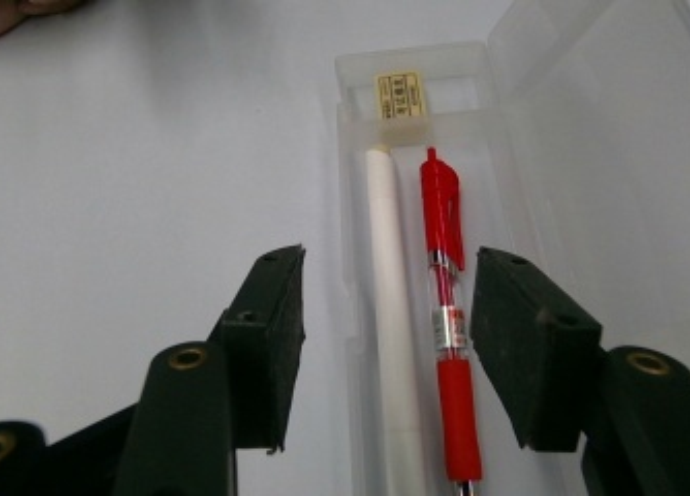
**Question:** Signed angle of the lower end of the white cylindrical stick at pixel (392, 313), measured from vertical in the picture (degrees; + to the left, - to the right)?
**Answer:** -5

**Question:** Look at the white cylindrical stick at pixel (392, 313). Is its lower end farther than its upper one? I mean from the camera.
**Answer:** no

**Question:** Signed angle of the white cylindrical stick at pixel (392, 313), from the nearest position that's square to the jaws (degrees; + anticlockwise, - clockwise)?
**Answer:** 3

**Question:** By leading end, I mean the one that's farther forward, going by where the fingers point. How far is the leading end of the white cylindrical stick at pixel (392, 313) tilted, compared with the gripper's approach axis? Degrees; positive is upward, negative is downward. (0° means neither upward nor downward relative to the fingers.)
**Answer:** 50

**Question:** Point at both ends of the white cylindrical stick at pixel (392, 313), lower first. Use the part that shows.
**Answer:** (407, 495) and (379, 148)

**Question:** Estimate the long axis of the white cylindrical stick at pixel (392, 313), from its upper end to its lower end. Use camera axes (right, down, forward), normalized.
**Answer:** (0.04, 0.93, -0.37)

